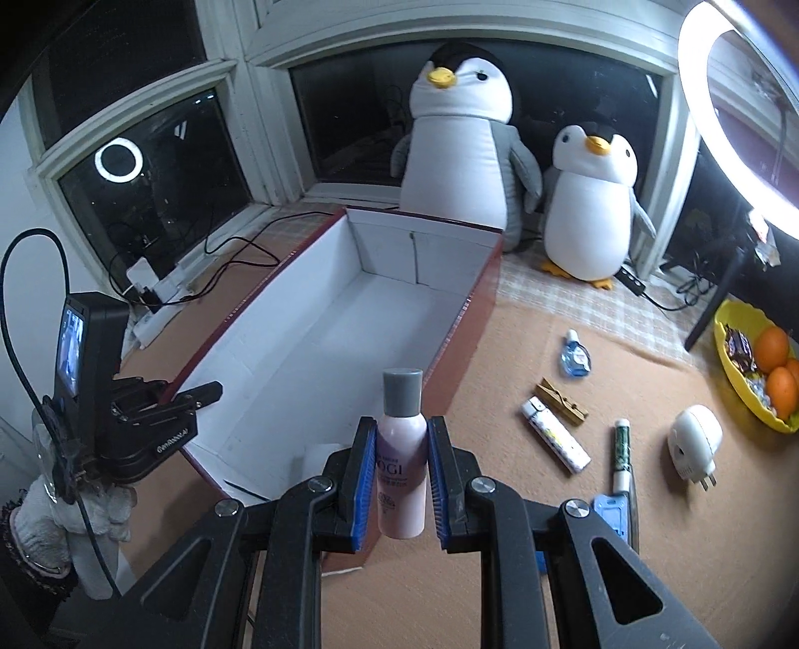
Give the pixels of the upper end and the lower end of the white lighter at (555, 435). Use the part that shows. (526, 400) and (582, 469)
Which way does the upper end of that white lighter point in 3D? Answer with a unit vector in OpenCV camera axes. x=-0.47, y=-0.62, z=0.63
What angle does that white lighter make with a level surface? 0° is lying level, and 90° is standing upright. 0°
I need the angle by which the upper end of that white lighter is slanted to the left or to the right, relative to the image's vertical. 39° to the left
